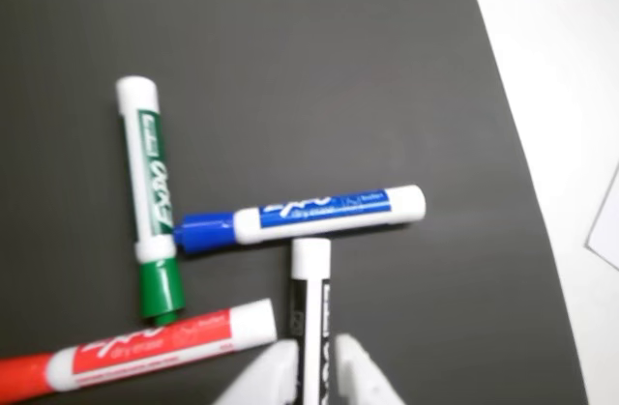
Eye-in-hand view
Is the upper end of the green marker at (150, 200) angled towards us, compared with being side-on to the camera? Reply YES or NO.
NO

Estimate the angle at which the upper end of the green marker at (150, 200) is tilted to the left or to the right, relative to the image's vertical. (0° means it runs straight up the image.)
6 degrees left

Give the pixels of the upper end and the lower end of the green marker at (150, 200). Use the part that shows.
(137, 77) and (164, 324)

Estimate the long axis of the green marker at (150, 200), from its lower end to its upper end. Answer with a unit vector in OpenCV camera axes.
x=-0.19, y=-0.97, z=0.11

